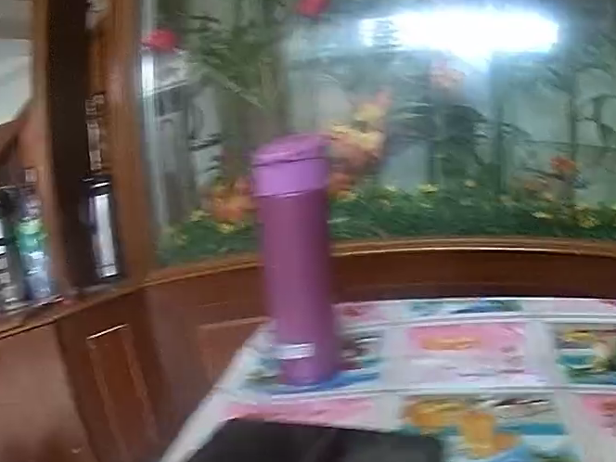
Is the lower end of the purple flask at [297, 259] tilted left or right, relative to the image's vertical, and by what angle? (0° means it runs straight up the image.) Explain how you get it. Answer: Ends: lower [311, 384]; upper [289, 135]
Result: right by 5°
